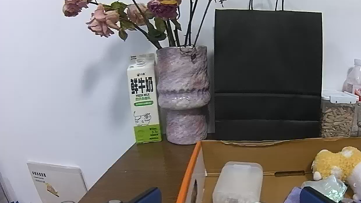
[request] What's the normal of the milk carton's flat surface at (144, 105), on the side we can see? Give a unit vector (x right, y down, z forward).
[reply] [-0.01, 0.16, -0.99]
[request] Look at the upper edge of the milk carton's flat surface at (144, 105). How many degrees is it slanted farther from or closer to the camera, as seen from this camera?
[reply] closer by 11°
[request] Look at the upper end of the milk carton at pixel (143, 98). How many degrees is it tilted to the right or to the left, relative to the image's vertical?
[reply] left by 6°
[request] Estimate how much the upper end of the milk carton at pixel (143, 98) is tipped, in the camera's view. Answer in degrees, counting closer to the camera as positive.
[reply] 7
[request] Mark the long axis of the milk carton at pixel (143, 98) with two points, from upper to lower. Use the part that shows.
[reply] (139, 54) and (149, 142)
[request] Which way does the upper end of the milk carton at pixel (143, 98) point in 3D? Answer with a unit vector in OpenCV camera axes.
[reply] [-0.09, -0.98, -0.16]
